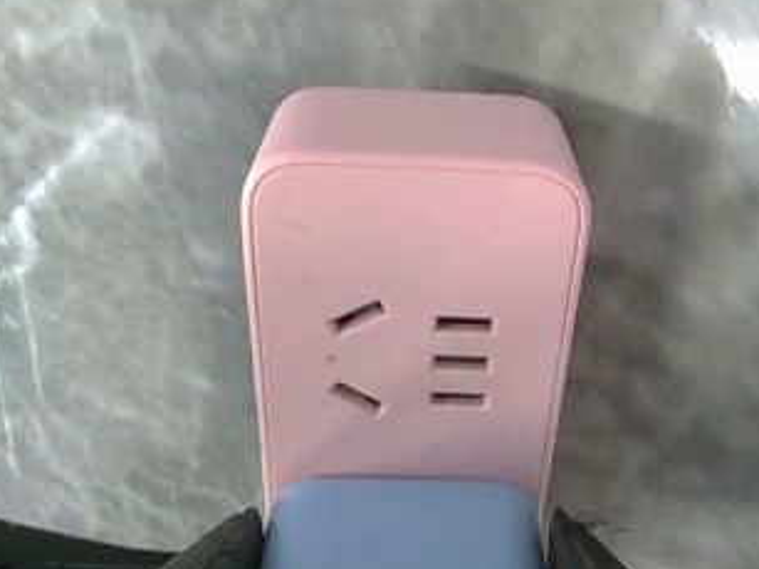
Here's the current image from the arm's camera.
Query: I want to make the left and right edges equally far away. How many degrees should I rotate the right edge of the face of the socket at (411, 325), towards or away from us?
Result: Turn it 2 degrees away from us
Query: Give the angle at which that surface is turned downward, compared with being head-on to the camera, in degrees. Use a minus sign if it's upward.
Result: 32
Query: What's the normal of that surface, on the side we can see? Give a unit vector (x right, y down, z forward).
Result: [-0.06, 0.49, -0.87]
